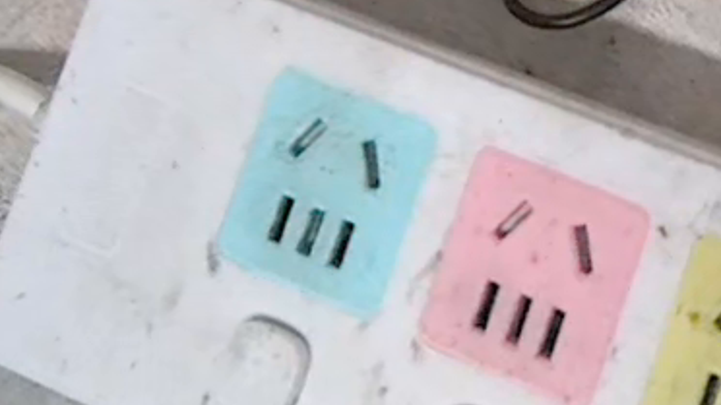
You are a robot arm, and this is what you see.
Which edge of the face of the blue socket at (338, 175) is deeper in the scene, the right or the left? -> the left edge
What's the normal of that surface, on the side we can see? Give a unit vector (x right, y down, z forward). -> x=-0.47, y=-0.05, z=-0.88
